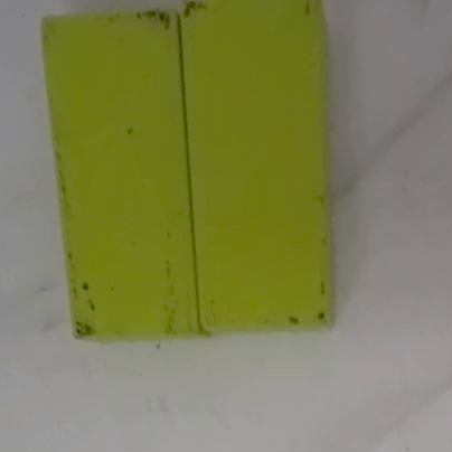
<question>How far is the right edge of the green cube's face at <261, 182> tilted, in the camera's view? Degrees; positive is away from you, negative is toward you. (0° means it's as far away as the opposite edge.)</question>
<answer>-10</answer>
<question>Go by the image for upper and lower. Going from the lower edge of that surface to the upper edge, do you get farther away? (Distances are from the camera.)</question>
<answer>Yes.</answer>
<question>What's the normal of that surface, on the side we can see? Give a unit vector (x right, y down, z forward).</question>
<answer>(-0.21, -0.17, -0.96)</answer>
